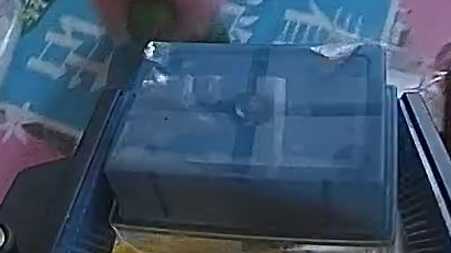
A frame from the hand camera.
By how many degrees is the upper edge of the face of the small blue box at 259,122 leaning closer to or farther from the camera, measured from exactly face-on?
Farther from the camera by 39°
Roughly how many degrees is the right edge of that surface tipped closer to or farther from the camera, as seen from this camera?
Closer to the camera by 6°
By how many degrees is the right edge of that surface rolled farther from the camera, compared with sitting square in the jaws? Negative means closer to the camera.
-5
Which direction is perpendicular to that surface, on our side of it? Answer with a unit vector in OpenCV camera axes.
[-0.12, -0.62, -0.78]
